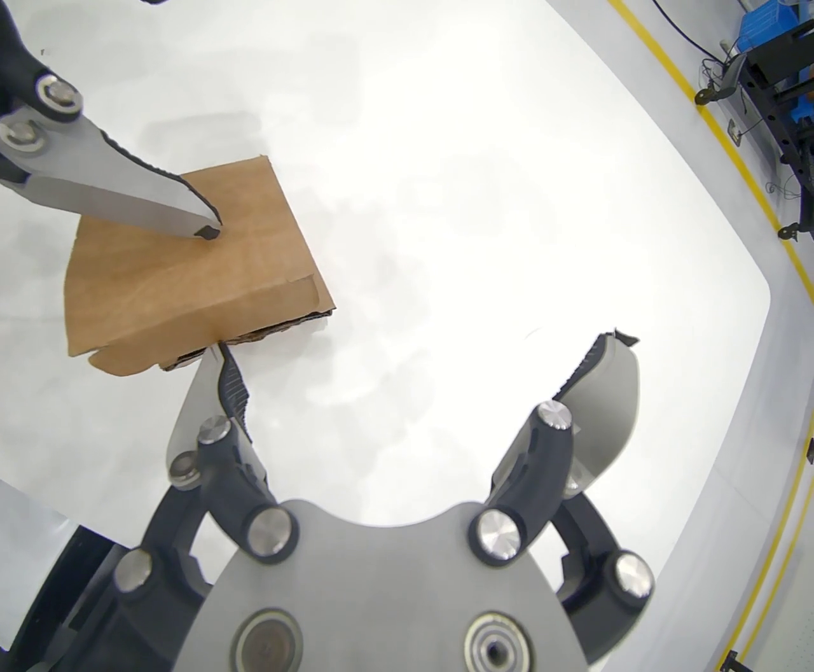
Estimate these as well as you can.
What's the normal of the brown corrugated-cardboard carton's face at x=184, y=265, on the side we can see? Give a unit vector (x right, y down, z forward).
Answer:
x=0.09, y=-0.39, z=-0.92
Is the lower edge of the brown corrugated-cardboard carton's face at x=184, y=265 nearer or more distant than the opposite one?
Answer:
nearer
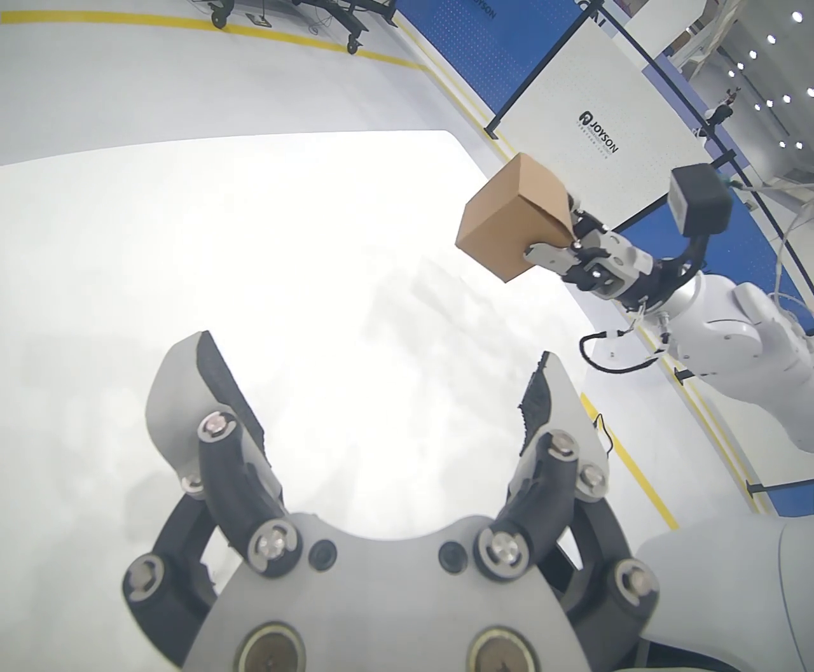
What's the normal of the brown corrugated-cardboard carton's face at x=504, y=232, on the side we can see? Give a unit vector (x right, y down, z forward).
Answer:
x=-0.25, y=0.80, z=-0.54
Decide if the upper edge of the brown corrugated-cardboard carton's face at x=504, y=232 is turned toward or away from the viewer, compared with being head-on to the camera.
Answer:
toward the viewer
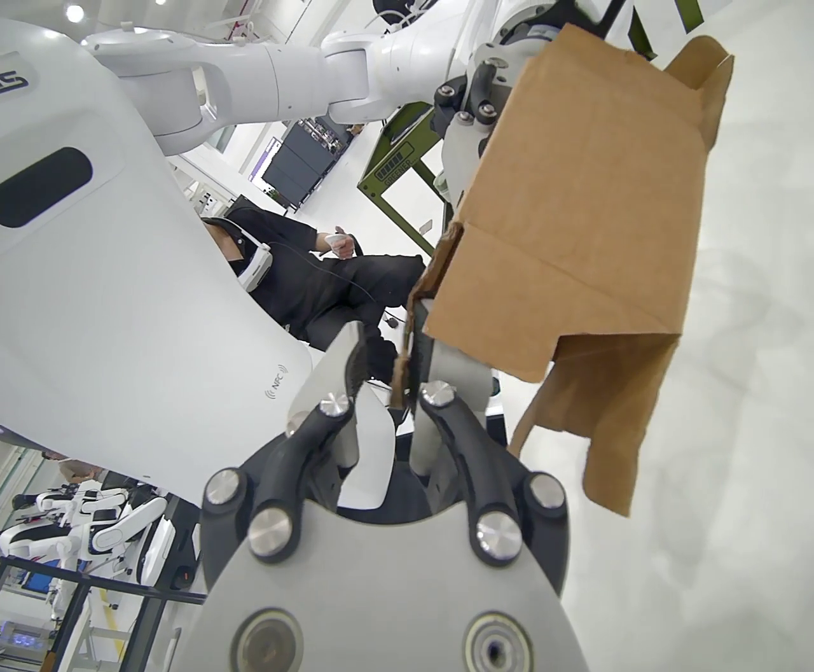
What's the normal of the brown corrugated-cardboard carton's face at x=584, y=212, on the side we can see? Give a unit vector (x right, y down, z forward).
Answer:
x=0.10, y=-0.15, z=-0.98
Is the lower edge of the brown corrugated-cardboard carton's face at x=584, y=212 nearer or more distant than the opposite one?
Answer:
nearer
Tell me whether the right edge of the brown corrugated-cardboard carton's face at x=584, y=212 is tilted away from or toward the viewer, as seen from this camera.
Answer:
away from the viewer
